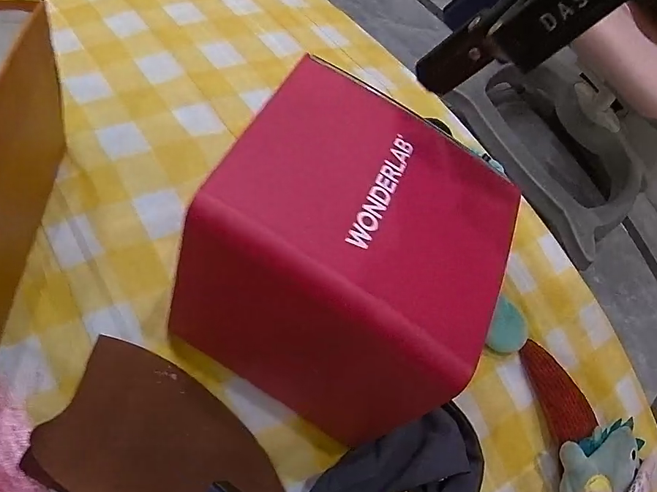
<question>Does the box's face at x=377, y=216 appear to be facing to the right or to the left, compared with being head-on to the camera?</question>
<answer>right</answer>
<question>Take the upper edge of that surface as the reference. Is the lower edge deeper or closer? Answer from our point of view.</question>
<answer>closer</answer>
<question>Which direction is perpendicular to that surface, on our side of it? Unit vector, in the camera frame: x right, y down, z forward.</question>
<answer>[0.33, -0.50, -0.80]</answer>
